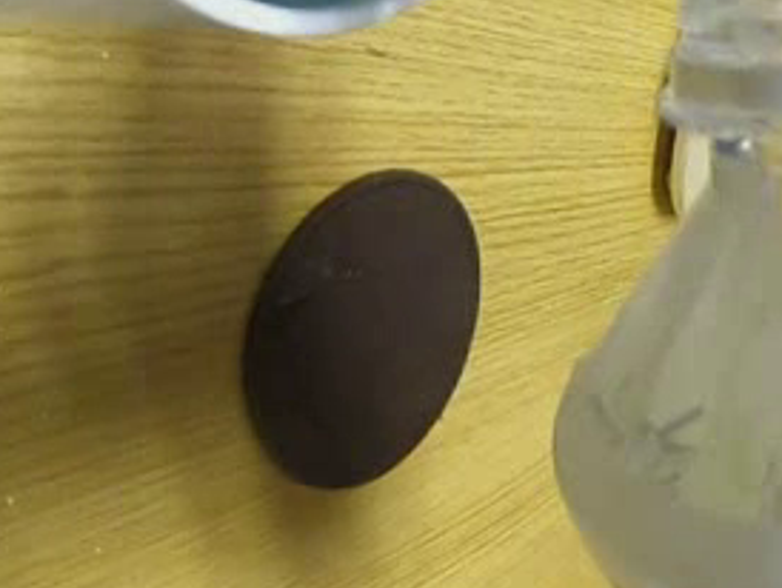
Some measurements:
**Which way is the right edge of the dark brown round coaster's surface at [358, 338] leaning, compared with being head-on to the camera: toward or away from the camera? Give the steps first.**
Normal (right, down, forward): (0.69, 0.27, -0.67)
Result: away

